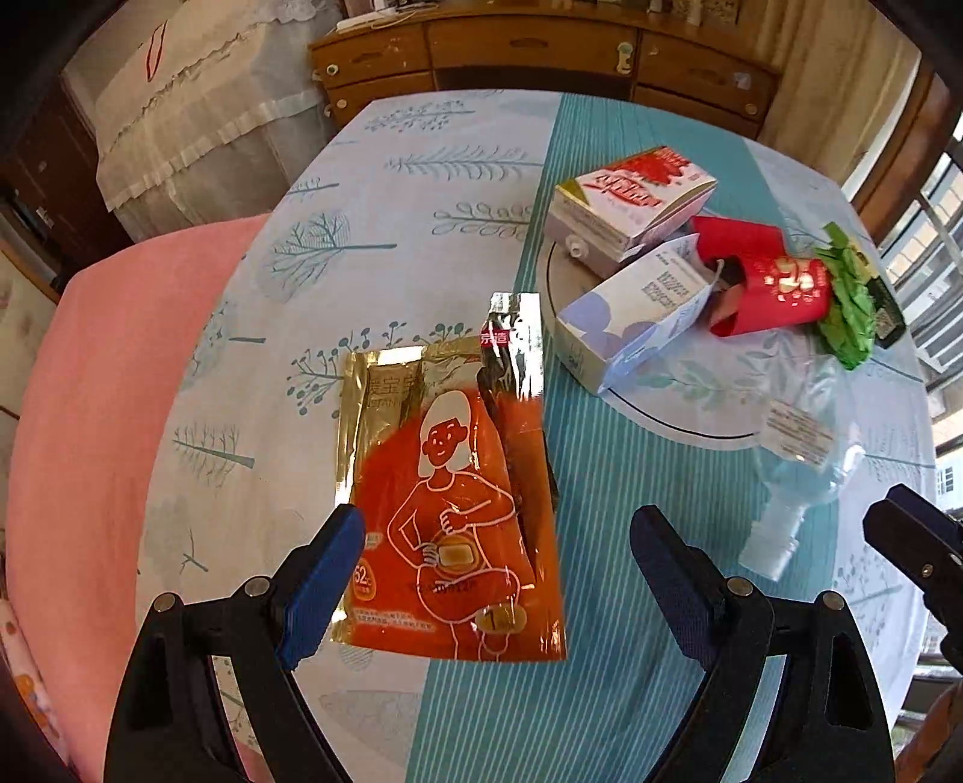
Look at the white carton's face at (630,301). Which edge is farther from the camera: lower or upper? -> Upper
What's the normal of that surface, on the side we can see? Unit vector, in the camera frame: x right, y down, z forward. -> (-0.02, -0.25, -0.97)
